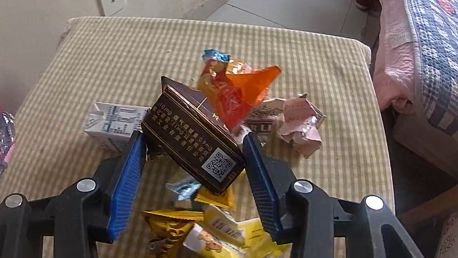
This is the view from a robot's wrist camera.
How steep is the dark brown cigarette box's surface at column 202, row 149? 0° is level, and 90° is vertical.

40 deg

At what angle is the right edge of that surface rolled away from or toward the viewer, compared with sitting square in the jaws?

3 deg toward

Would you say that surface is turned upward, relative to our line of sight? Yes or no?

no

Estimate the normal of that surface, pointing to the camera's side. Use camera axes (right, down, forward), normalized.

(0.09, 0.20, -0.98)

